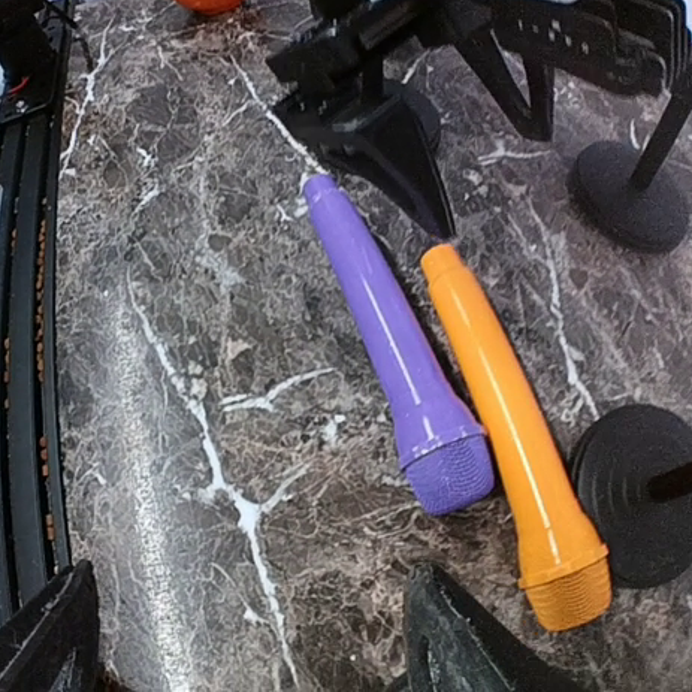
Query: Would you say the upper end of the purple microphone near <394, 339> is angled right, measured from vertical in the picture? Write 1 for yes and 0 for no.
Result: 0
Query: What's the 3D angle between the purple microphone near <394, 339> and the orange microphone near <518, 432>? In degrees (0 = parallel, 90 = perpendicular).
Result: 4 degrees
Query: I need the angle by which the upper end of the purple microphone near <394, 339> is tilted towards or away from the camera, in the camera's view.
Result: away by 30 degrees
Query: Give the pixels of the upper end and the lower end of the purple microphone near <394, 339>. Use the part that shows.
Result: <314, 177> and <465, 507>
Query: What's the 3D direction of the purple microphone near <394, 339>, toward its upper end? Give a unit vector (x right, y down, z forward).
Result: (-0.33, -0.82, 0.46)
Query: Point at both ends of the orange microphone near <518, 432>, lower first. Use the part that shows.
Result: <580, 625> and <435, 248>
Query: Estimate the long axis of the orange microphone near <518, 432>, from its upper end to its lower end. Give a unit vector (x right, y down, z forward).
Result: (0.27, 0.84, -0.48)
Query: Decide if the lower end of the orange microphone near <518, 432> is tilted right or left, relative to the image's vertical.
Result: right
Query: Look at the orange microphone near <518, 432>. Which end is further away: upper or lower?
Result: upper
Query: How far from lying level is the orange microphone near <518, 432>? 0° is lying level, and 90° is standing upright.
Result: 5 degrees
